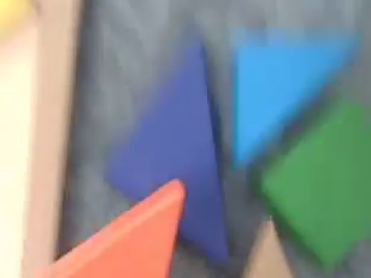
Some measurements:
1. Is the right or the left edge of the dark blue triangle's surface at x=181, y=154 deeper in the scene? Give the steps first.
Normal (right, down, forward): (0.18, -0.10, -0.98)
Result: Right
